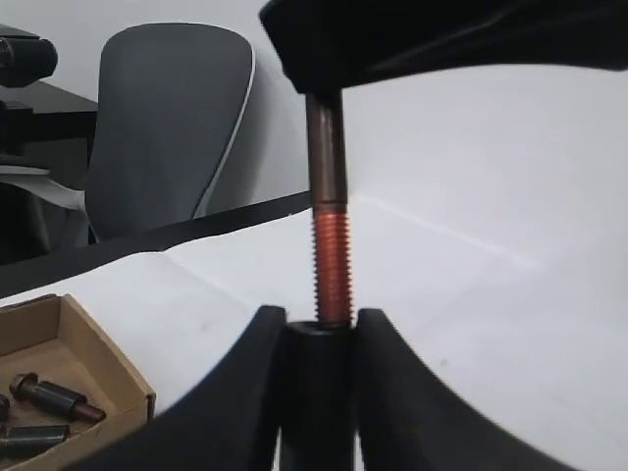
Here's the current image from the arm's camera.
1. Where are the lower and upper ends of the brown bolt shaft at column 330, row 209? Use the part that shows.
column 337, row 325 and column 323, row 91
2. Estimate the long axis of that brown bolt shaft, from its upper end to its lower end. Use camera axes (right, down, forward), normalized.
[0.05, 1.00, -0.08]
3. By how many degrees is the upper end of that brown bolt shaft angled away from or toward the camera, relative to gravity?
28° away from the camera
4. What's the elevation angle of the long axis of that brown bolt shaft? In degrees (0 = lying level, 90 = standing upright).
60°
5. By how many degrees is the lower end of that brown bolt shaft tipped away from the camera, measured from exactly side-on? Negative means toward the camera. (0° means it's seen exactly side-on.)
-8
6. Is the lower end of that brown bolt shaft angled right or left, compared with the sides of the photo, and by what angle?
3° right
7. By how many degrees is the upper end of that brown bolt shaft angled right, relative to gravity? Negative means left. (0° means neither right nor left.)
-12
